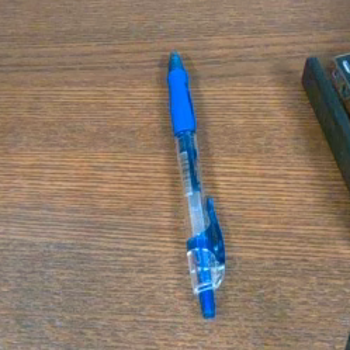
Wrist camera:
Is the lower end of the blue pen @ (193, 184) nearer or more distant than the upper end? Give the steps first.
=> Ends: lower (215, 317); upper (171, 53)
Axis, upper to lower (right, down, forward): [0.13, 0.87, -0.48]
Result: Nearer.
